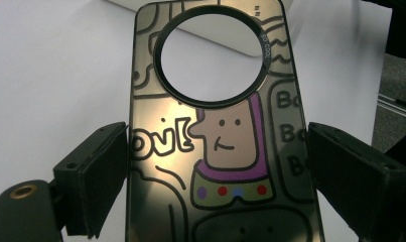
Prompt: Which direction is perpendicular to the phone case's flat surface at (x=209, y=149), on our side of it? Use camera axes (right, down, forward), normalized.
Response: [-0.02, -0.28, -0.96]

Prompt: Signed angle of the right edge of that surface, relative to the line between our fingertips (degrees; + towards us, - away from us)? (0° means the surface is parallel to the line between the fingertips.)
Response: 4

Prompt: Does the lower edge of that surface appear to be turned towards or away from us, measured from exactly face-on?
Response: towards us

